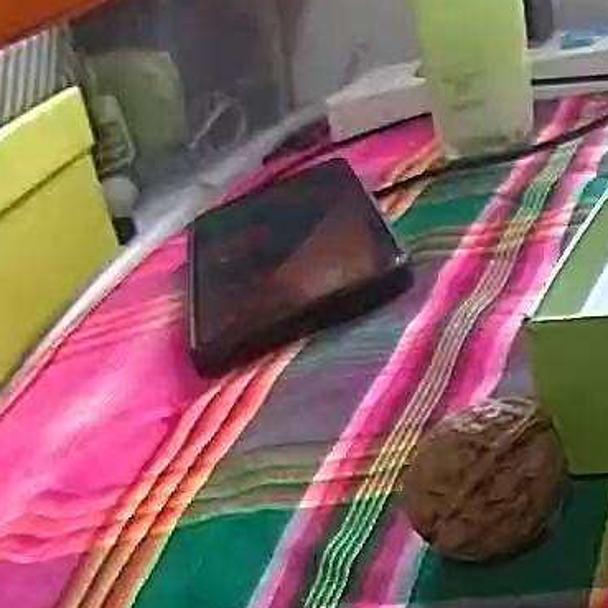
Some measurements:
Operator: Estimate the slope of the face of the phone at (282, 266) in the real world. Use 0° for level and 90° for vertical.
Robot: 3 degrees
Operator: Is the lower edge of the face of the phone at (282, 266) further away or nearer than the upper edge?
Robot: nearer
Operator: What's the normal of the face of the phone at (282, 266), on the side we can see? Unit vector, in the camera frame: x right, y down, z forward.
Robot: (-0.34, -0.86, -0.38)
